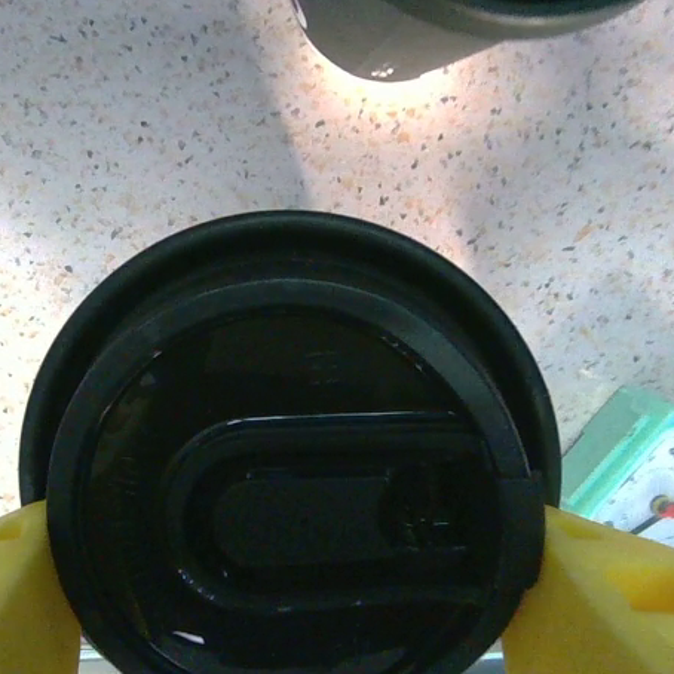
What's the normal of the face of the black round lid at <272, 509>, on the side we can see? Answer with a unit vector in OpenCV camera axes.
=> (0.04, 0.16, -0.99)
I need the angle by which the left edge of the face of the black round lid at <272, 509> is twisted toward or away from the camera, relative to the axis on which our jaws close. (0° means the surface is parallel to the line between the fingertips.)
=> Away from the camera by 2 degrees.
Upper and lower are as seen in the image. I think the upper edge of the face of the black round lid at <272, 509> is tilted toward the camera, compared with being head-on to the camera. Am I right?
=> Yes.
